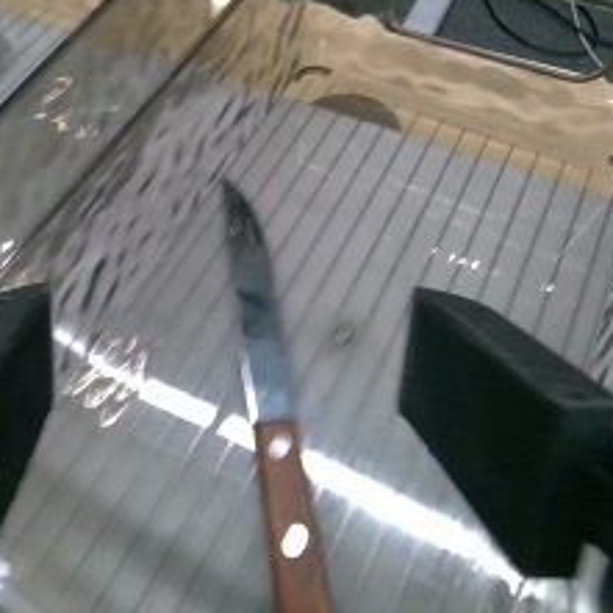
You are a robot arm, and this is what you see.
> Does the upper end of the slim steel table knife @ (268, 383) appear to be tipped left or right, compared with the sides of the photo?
Left.
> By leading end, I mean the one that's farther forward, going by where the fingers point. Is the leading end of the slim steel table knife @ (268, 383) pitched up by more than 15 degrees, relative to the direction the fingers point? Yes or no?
Yes.
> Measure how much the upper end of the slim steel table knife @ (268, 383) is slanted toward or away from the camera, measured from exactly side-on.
25 degrees away from the camera.
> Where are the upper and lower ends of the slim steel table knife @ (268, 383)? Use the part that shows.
(239, 182) and (301, 611)
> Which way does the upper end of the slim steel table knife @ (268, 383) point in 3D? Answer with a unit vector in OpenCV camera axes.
x=-0.16, y=-0.87, z=0.47
